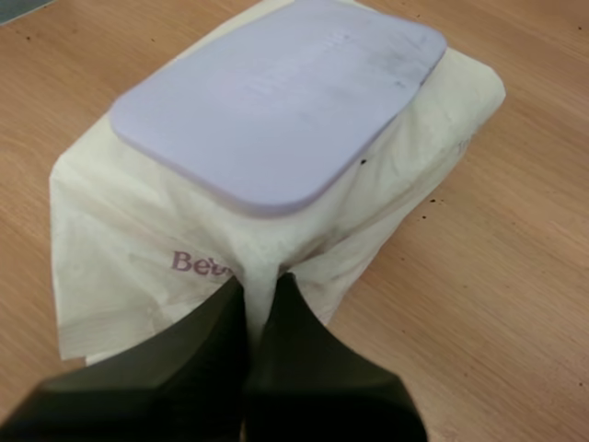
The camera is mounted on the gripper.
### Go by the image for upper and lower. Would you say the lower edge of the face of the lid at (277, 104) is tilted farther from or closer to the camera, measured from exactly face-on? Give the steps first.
Normal (right, down, forward): [0.08, -0.53, -0.84]
Result: Closer

